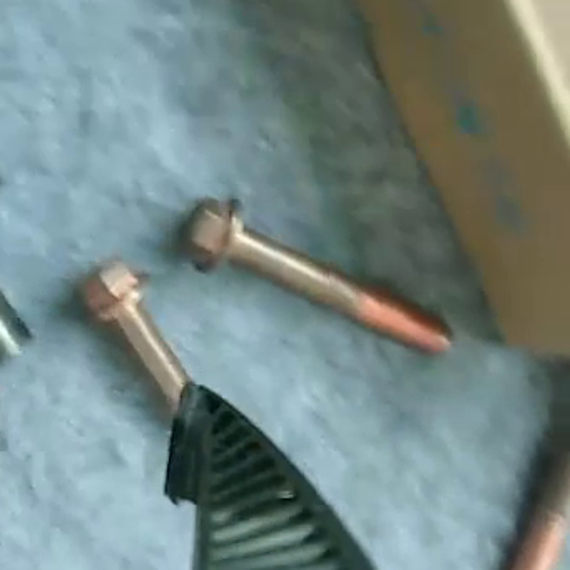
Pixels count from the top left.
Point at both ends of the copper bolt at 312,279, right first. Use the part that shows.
449,345 and 188,221
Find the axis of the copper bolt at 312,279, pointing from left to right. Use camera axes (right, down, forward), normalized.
(0.81, 0.40, 0.43)
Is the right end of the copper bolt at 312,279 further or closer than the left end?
further
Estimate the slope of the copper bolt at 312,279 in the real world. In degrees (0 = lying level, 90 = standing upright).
7°
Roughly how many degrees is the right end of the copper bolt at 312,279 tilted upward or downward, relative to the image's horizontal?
down by 25°
